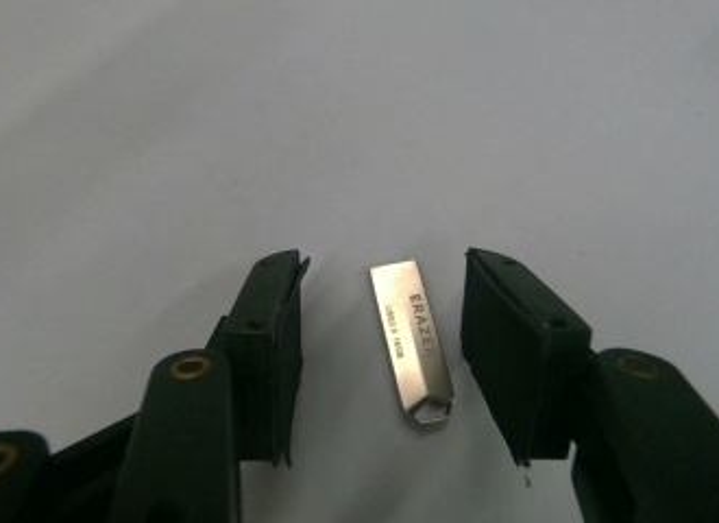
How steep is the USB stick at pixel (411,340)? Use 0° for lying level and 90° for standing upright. 2 degrees
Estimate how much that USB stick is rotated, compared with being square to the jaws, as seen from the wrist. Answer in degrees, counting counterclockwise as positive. 13
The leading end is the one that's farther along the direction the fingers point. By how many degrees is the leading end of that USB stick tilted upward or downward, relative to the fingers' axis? upward by 49 degrees
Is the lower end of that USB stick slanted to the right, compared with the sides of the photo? yes
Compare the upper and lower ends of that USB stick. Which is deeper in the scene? the upper end
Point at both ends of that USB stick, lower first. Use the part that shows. (432,423) and (392,262)
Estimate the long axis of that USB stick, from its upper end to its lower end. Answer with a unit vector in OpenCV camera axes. (0.19, 0.90, -0.38)
